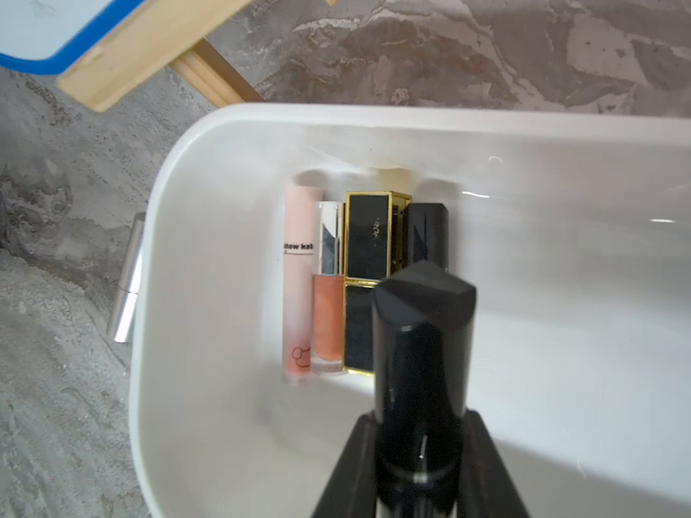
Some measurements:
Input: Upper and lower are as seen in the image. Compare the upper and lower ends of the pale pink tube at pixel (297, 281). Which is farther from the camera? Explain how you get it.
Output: Ends: upper (300, 186); lower (295, 382)
Axis, lower to upper (right, down, forward): [0.02, -0.99, -0.11]
Result: lower
